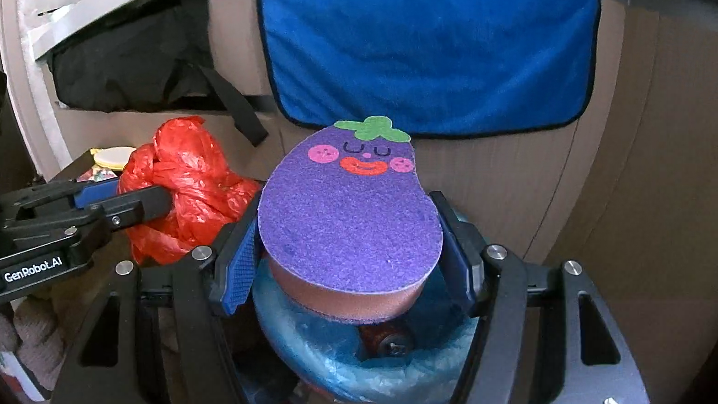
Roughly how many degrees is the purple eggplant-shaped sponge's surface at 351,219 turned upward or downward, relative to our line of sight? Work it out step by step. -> Normal (right, down, forward): (0.05, -0.71, -0.70)
Result: up by 42 degrees
